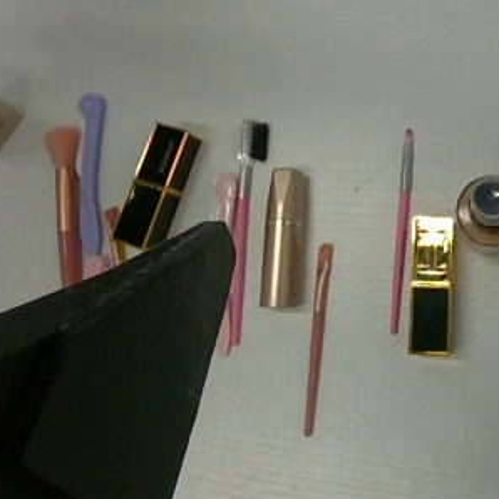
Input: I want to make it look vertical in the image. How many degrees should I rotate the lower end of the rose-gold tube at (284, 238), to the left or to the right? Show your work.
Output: Ends: lower (279, 309); upper (290, 169)
Result: turn it 4° to the right
